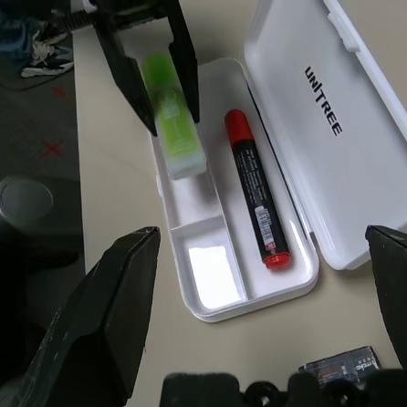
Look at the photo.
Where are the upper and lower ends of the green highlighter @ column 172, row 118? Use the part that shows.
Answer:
column 154, row 53 and column 189, row 176
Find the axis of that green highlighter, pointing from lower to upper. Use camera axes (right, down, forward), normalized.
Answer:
(-0.25, -0.86, 0.45)
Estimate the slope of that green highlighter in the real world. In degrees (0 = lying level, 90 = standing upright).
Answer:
1 degree
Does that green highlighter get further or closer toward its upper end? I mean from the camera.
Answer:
Further
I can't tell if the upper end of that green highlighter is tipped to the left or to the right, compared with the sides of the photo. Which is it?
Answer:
Left
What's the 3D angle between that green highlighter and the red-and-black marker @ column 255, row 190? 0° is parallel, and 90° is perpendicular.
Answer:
4 degrees
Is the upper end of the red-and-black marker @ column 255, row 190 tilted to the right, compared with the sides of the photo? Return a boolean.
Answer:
False
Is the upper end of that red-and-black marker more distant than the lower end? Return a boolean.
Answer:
True
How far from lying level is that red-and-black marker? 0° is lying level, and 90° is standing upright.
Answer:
0 degrees
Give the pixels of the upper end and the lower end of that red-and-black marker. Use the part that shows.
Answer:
column 233, row 109 and column 278, row 269
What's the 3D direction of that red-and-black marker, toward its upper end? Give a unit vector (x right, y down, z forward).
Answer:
(-0.18, -0.87, 0.46)
